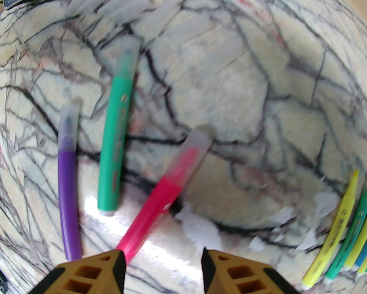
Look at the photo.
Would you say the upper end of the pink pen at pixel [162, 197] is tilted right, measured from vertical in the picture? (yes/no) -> Yes
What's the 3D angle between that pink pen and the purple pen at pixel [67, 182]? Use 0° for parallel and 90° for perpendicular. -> 33°
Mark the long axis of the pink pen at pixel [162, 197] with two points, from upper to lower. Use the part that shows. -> [204, 132] and [118, 259]
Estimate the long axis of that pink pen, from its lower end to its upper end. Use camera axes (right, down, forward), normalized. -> [0.54, -0.83, 0.12]
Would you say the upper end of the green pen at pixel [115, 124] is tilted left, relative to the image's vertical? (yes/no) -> No
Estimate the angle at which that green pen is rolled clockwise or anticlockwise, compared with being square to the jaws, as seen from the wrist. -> 8° clockwise
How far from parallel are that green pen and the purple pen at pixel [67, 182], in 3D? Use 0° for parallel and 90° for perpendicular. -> 5°
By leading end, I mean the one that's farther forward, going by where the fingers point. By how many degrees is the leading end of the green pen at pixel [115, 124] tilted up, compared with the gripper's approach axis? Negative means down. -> 60
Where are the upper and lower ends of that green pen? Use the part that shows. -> [132, 35] and [107, 216]
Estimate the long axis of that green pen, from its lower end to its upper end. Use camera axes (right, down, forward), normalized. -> [0.10, -0.99, 0.07]
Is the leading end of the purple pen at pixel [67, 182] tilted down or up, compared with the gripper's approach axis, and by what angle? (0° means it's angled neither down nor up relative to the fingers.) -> 60° up
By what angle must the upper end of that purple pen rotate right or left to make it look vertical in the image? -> Turn it 2° right
